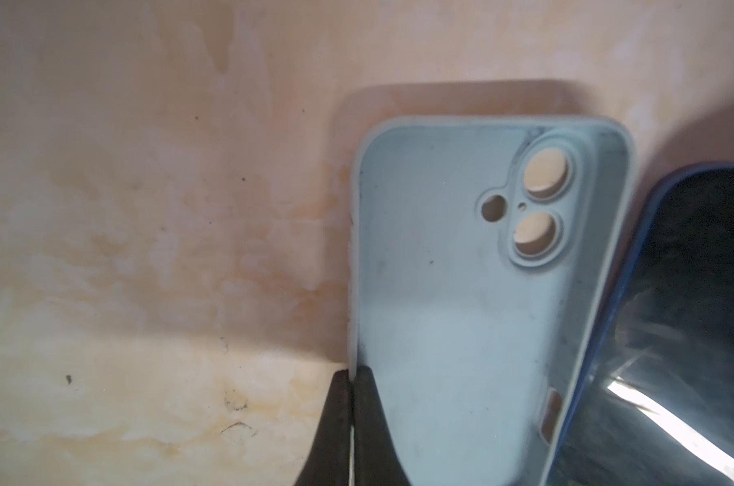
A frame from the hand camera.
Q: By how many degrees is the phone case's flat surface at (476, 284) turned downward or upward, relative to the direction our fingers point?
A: Upward by 9 deg.
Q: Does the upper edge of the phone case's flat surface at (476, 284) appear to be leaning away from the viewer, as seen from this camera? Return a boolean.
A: False
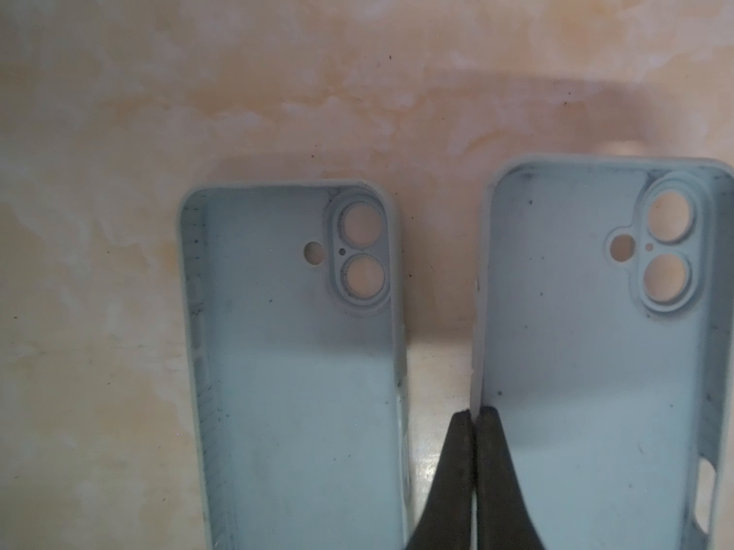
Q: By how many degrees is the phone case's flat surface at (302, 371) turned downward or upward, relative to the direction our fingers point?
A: Upward by 22 deg.
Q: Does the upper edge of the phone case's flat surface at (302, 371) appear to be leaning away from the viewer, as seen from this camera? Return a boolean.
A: False
